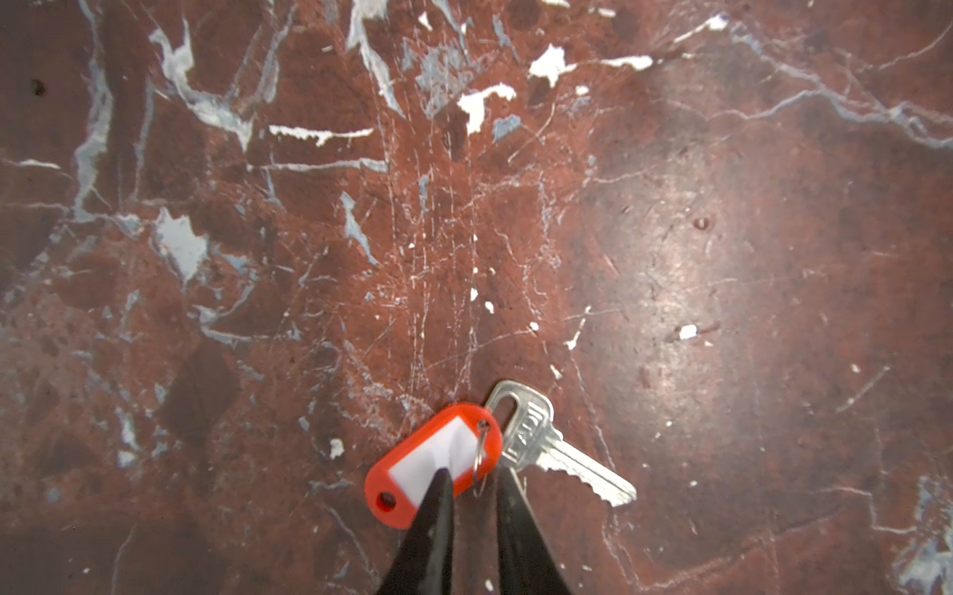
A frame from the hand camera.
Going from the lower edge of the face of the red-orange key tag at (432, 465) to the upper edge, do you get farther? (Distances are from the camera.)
no
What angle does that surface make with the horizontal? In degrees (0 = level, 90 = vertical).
2 degrees
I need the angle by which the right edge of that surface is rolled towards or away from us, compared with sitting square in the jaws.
4 degrees towards
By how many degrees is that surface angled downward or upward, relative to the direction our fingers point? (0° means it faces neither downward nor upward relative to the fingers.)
21 degrees up
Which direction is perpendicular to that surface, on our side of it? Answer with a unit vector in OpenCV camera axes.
(-0.05, 0.11, -0.99)
